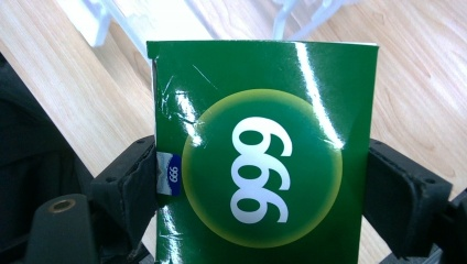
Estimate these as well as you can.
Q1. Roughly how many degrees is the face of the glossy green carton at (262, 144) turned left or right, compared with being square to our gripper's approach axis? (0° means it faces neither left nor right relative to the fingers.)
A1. Left by 3°.

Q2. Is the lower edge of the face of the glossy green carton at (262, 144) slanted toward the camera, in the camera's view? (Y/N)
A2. N

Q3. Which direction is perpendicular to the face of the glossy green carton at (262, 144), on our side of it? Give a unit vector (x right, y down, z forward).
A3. [-0.05, 0.12, -0.99]

